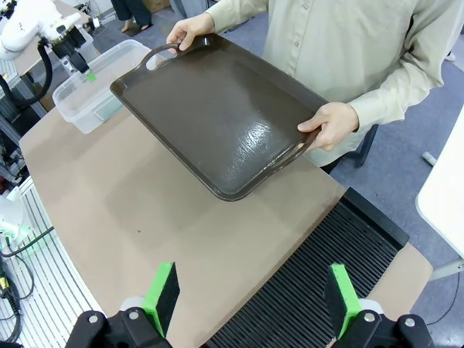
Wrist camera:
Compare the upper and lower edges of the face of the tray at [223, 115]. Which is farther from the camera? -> The upper edge.
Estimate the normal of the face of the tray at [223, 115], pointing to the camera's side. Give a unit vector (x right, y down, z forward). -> x=0.02, y=-0.52, z=-0.85
